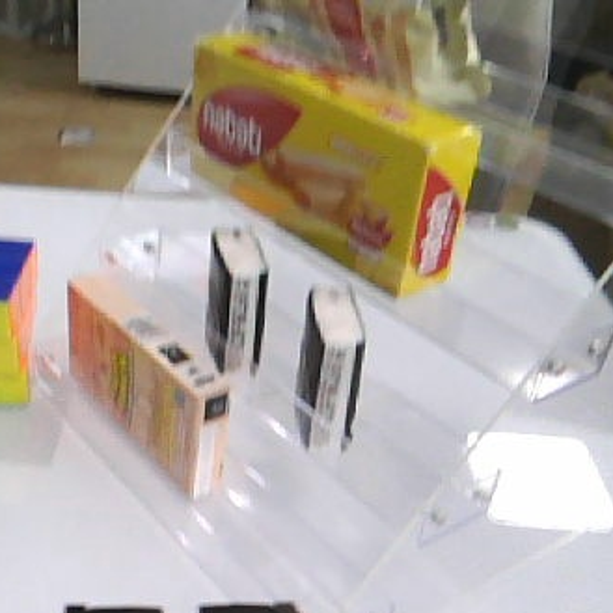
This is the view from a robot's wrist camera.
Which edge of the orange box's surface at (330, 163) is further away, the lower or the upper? lower
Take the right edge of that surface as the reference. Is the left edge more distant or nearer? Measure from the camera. more distant
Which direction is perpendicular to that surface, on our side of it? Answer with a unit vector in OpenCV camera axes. [-0.74, 0.28, -0.61]
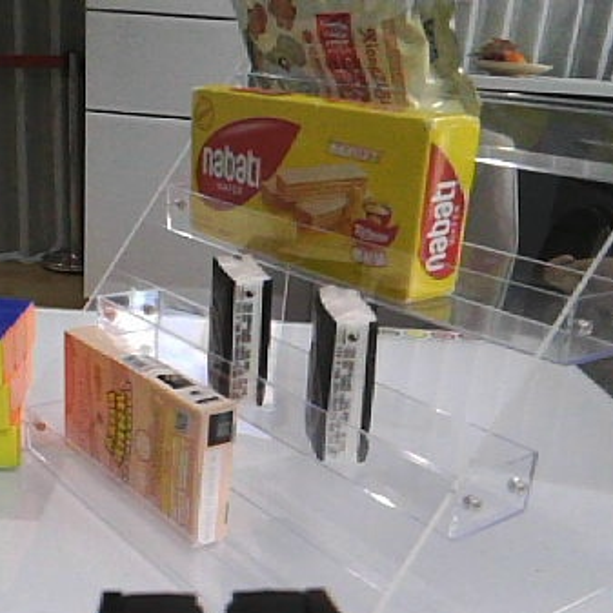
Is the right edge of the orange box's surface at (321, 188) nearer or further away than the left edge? nearer
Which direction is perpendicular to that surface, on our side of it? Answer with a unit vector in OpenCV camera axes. [-0.73, 0.14, -0.67]
